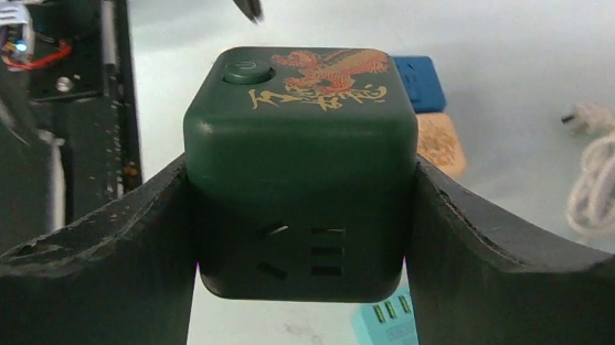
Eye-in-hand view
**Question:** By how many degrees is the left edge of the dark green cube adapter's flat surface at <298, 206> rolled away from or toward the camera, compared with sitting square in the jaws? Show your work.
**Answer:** Normal (right, down, forward): [-0.04, 0.52, -0.85]
Line between the fingertips: [1.00, -0.01, 0.00]
Result: away from the camera by 2 deg

